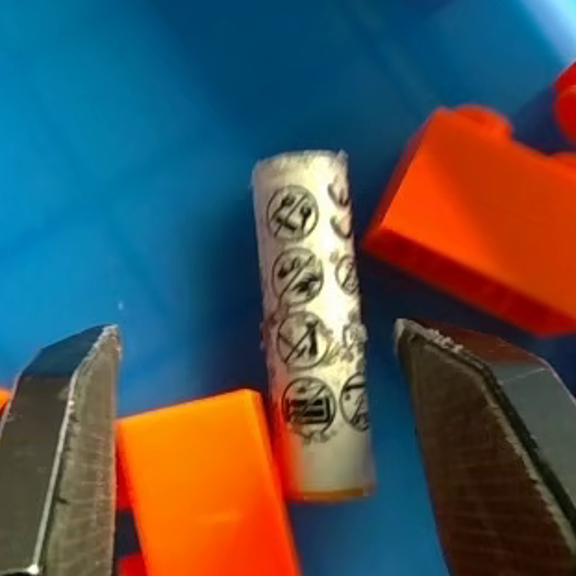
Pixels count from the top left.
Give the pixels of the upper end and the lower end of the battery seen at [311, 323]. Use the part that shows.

[291, 153] and [332, 499]

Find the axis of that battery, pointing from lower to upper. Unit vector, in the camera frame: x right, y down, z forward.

[-0.11, -0.98, 0.13]

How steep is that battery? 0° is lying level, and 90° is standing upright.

0°

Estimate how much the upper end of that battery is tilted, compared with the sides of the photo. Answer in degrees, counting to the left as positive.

7

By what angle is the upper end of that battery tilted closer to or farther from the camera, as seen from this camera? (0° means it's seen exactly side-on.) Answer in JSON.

{"direction": "farther", "degrees": 5}

